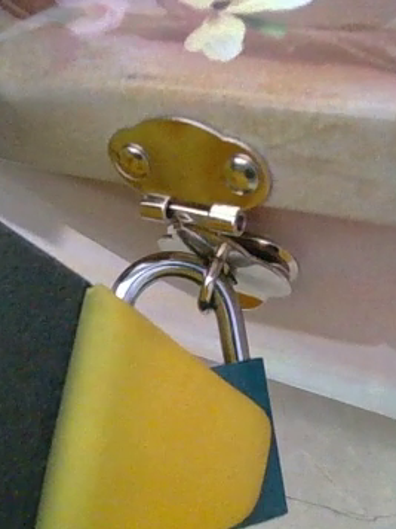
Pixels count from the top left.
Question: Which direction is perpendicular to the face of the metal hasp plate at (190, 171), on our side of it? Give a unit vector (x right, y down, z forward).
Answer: x=-0.43, y=0.72, z=-0.54

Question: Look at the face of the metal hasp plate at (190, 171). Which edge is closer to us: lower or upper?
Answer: upper

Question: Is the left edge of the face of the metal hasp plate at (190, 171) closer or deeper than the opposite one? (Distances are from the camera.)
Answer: deeper

